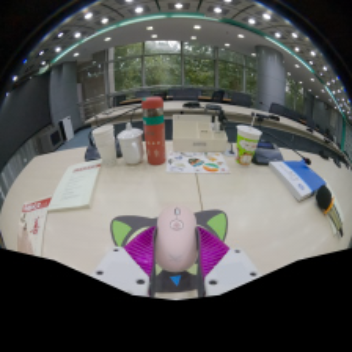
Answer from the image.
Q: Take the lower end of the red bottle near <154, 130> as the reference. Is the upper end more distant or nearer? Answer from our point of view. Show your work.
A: Ends: upper <151, 97>; lower <157, 164>
Axis, lower to upper (right, down, forward): [-0.03, -0.84, -0.54]
Result: Nearer.
